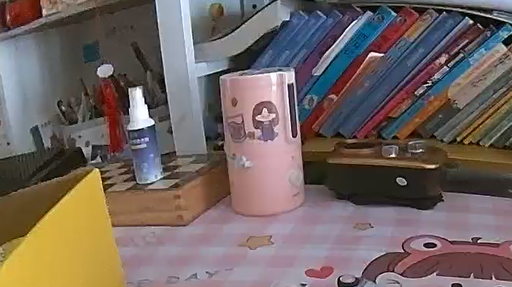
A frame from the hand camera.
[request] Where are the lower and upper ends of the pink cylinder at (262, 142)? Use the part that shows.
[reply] (270, 216) and (256, 69)
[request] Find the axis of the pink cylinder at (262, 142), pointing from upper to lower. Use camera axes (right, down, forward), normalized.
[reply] x=0.11, y=0.97, z=0.22
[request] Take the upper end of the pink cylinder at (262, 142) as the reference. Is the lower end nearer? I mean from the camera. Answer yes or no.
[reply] No
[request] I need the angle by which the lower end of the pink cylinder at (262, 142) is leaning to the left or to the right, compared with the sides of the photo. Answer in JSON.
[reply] {"direction": "right", "degrees": 5}
